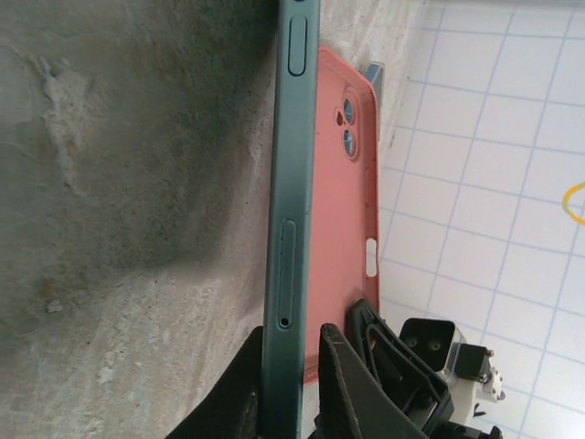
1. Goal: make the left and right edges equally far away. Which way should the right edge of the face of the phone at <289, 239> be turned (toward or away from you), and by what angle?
Turn it 1 degree toward me
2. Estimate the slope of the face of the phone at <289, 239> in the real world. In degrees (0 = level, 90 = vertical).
70 degrees
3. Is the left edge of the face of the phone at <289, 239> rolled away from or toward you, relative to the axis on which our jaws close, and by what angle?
2 degrees toward me
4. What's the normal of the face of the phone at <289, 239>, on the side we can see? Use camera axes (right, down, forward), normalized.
x=0.02, y=-0.04, z=-1.00
